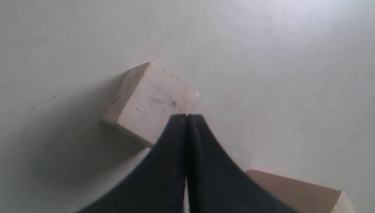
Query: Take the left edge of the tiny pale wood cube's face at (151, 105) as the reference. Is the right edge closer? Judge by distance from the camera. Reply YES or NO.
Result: NO
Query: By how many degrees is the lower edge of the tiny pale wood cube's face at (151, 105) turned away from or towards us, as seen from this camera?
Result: 5° towards
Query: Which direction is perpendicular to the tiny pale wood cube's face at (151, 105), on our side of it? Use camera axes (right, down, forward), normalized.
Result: (0.51, -0.08, -0.86)
